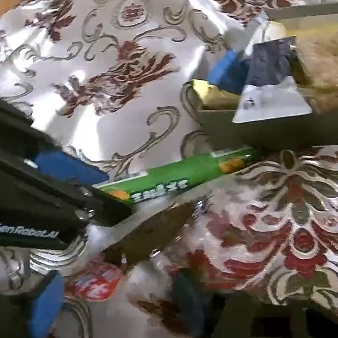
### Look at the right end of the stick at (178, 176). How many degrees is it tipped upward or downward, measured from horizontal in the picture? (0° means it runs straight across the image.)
17° up

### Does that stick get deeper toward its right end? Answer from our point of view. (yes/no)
yes

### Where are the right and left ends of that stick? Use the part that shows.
(255, 152) and (101, 200)

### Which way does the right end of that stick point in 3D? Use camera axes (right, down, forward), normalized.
x=0.92, y=-0.28, z=0.26

